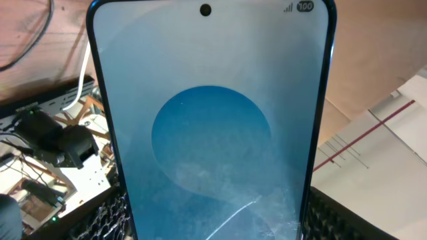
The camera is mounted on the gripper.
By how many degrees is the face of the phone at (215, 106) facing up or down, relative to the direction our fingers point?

Up by 7 deg

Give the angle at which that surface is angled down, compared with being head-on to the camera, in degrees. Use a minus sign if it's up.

16

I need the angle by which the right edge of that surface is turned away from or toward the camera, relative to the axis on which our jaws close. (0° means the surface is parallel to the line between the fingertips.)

Toward by 2 deg

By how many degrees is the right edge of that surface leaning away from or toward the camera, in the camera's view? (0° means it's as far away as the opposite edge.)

Toward by 2 deg

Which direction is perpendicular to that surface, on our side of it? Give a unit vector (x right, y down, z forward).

(-0.05, 0.33, -0.94)

